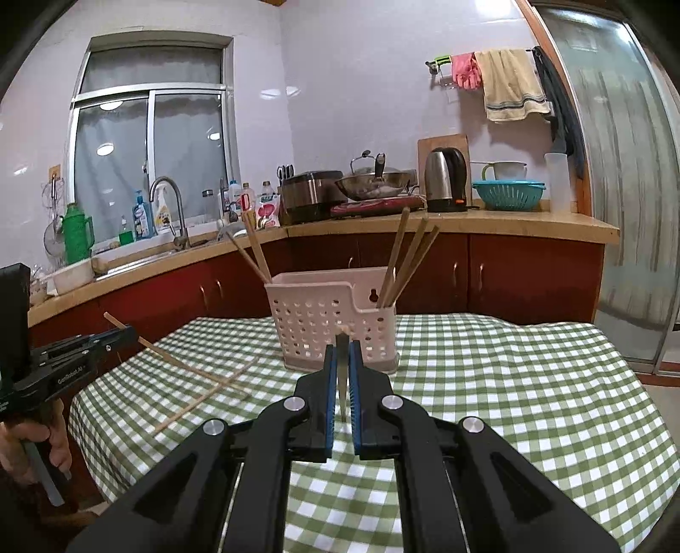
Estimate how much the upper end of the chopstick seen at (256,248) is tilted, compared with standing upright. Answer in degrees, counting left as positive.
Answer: 9
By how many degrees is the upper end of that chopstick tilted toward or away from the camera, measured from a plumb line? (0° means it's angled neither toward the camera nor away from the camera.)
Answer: Away by 11°
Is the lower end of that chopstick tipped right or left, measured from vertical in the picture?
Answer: Right
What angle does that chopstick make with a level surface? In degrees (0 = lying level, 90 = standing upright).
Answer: 76°
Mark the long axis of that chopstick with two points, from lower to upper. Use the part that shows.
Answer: (269,283) and (244,212)
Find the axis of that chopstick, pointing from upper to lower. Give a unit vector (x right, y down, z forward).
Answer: [0.34, 0.93, 0.12]
